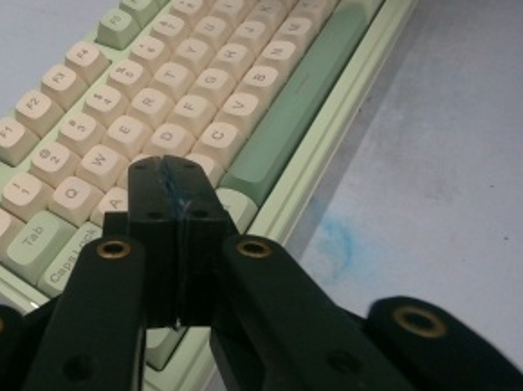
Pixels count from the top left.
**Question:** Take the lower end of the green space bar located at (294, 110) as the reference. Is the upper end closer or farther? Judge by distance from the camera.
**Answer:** farther

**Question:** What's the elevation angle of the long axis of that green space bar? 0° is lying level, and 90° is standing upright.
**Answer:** 0°

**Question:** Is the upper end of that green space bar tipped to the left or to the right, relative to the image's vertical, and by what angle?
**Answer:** to the right by 32°

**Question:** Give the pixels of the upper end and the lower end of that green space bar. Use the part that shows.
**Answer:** (359, 4) and (240, 198)

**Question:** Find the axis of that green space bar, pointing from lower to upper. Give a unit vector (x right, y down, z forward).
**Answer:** (0.42, -0.74, 0.52)

